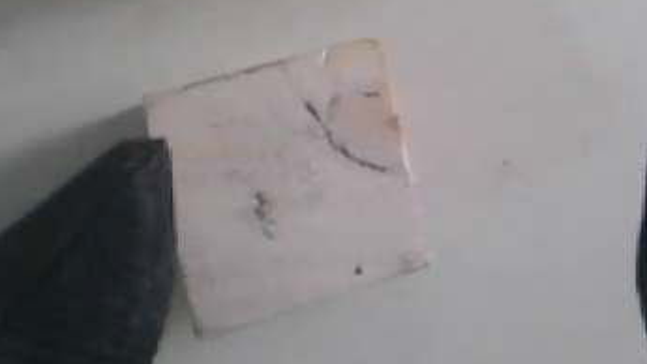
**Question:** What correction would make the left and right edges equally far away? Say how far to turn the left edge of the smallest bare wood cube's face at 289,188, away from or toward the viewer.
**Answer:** turn it away from the viewer by 8 degrees

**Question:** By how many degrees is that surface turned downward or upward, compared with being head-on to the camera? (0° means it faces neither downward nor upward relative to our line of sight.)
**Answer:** down by 4 degrees

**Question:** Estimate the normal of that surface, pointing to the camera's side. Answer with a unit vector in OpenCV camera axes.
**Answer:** x=0.17, y=0.06, z=-0.98

